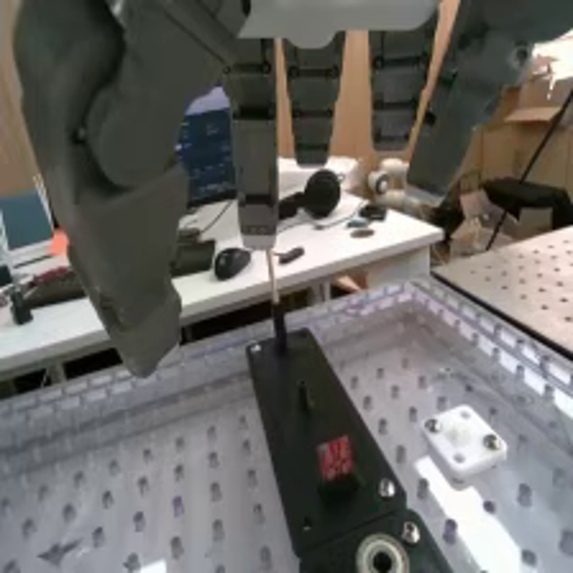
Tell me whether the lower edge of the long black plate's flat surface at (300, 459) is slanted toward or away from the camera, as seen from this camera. Toward the camera.
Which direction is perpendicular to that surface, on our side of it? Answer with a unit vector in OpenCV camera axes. (-0.14, -0.93, -0.35)
